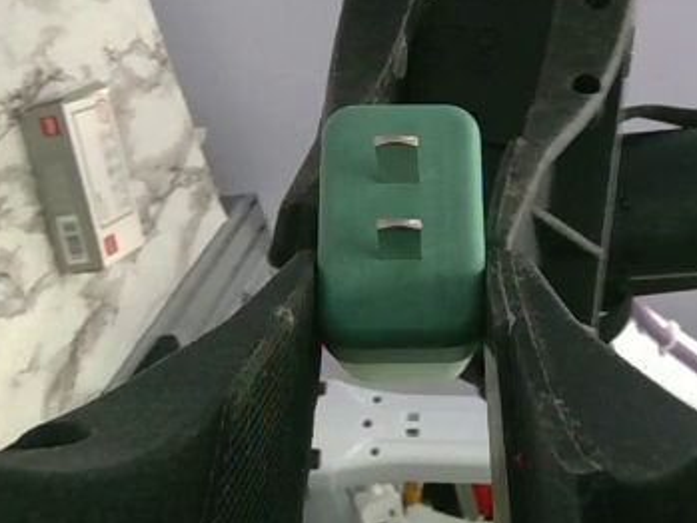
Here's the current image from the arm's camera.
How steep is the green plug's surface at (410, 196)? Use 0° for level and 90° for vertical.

76°

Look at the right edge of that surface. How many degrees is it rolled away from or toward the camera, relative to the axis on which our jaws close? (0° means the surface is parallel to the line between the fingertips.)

0°

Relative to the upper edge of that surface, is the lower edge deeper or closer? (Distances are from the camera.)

Closer

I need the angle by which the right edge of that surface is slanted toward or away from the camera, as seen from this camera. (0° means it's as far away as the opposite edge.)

Toward by 1°

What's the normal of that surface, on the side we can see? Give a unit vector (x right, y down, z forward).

[-0.09, -0.27, -0.96]

